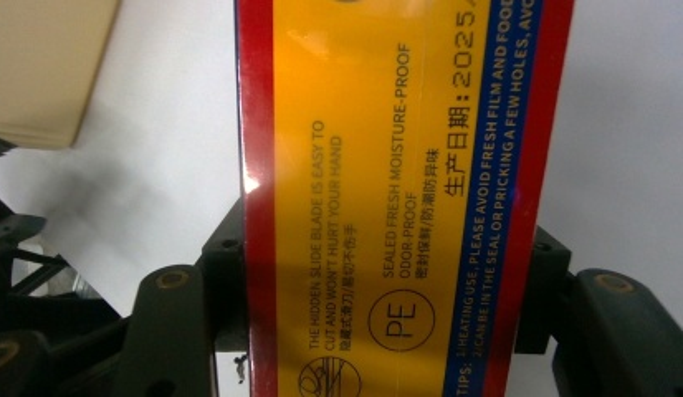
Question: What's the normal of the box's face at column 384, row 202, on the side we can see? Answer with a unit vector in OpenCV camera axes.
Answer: [-0.03, 0.25, -0.97]

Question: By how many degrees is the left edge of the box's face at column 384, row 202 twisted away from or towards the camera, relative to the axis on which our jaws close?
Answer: away from the camera by 3 deg

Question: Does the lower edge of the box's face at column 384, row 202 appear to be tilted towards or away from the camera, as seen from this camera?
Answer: away from the camera

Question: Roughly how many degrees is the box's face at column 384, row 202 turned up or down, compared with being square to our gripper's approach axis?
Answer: up by 3 deg

